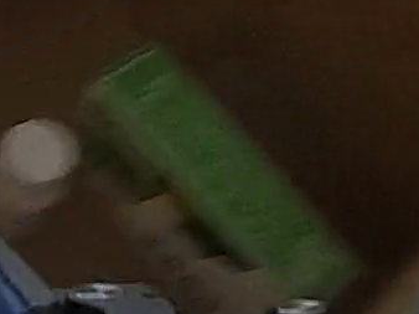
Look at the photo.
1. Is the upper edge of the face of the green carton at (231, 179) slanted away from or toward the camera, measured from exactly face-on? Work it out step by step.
Normal (right, down, forward): x=0.28, y=-0.47, z=-0.84
Result: Away from the camera.
